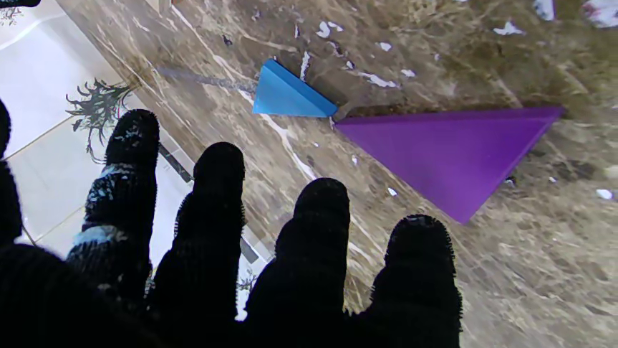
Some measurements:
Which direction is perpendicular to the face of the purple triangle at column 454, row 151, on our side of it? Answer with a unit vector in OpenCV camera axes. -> [-0.68, 0.55, -0.48]
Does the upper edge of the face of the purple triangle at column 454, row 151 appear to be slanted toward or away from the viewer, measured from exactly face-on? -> toward
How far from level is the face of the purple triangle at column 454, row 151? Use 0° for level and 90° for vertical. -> 4 degrees
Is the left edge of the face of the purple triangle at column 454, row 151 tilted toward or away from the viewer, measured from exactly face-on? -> away
